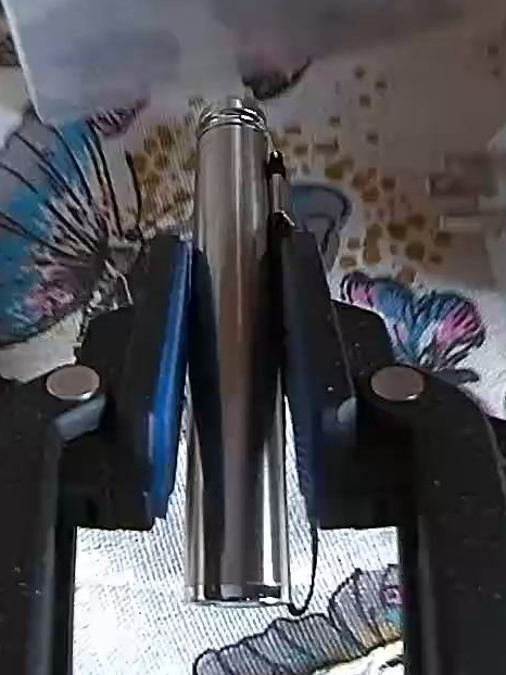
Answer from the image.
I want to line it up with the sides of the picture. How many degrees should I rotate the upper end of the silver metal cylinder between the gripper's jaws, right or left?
0°
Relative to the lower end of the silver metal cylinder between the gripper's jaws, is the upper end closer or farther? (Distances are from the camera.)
farther
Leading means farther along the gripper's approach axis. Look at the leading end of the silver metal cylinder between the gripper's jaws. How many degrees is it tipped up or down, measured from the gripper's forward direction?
up by 26°
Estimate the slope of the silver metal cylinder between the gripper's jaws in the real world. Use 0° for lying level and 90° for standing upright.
8°
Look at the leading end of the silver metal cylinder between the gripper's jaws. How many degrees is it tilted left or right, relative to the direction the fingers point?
right by 1°
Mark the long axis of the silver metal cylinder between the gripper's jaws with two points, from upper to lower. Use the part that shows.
<239, 99> and <235, 603>
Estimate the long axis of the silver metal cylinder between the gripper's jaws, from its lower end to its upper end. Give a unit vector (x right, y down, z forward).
[-0.01, -0.89, 0.46]
